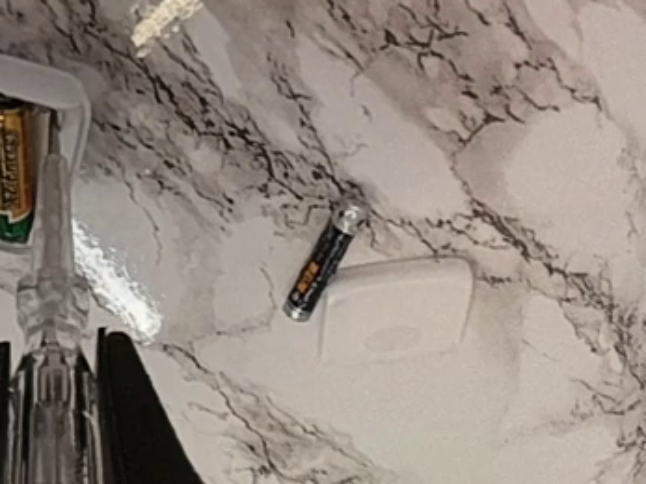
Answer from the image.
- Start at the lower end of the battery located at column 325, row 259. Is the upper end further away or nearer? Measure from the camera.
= Nearer
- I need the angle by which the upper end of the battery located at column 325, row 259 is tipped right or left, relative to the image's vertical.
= 29° right
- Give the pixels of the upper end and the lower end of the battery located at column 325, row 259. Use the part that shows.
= column 357, row 200 and column 290, row 318
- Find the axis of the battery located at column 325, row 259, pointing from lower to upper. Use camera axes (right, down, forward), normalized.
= x=0.45, y=-0.83, z=-0.34
